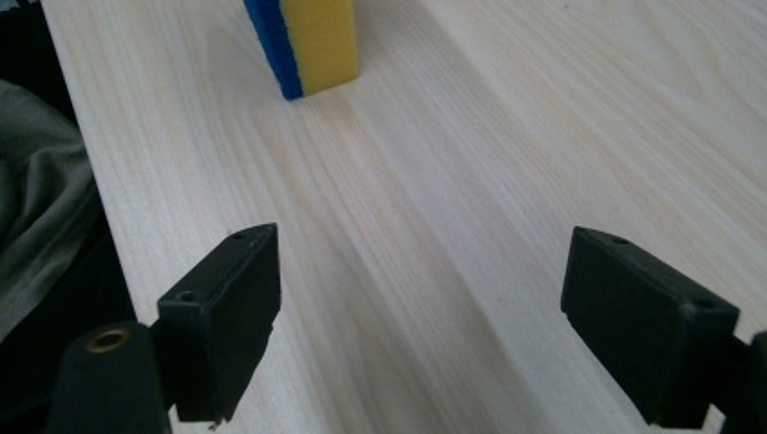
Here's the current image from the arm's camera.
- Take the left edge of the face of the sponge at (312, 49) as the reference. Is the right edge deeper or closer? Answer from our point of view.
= Deeper
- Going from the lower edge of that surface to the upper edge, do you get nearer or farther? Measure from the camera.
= Nearer
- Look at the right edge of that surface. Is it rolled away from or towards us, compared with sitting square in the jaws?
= Away
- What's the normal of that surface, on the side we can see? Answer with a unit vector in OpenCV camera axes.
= [0.38, 0.84, -0.38]
